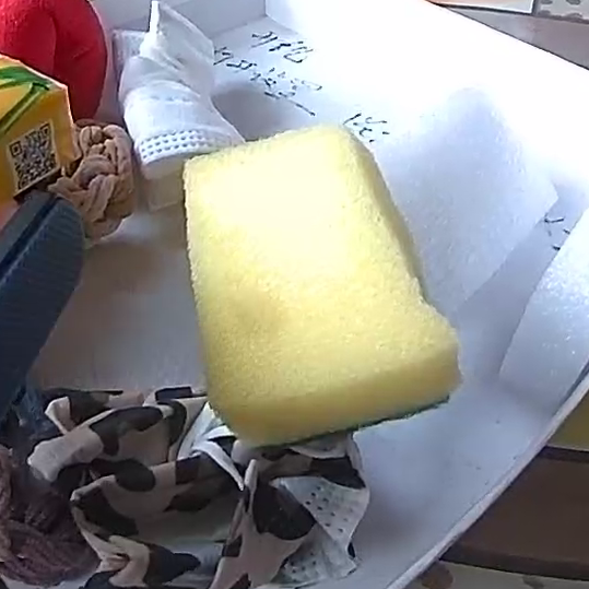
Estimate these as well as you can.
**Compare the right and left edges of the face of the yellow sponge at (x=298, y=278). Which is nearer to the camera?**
Right

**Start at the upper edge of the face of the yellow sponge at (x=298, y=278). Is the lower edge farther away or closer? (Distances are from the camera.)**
Closer

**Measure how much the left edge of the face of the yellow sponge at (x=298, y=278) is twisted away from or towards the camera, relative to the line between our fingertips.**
Away by 9 degrees

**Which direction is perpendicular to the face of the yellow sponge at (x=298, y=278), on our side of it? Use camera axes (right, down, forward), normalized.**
(-0.23, -0.43, -0.87)

